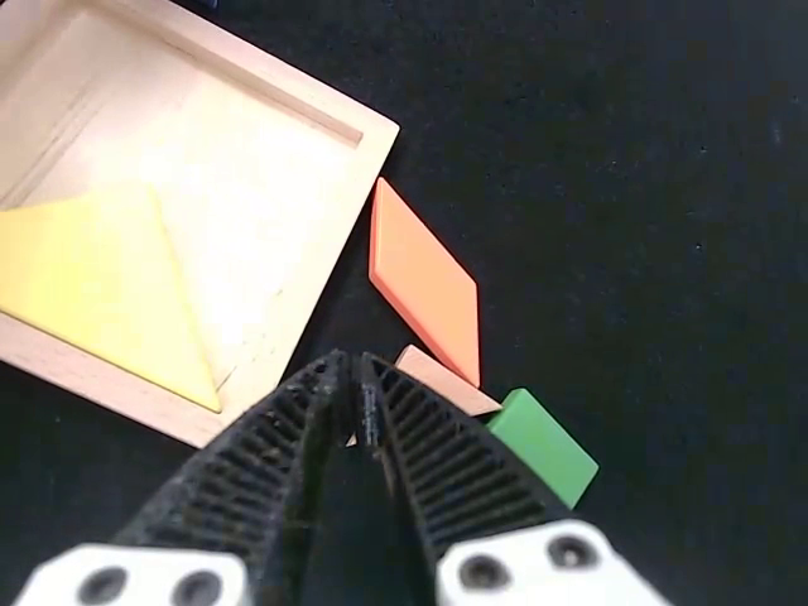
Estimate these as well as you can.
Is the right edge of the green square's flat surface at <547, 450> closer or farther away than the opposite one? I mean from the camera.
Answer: farther away
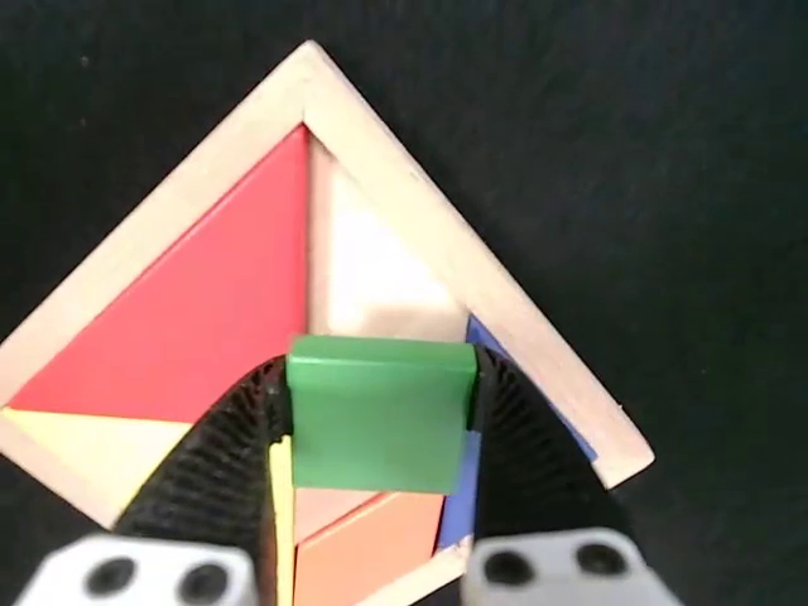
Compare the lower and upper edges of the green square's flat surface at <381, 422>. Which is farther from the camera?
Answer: lower
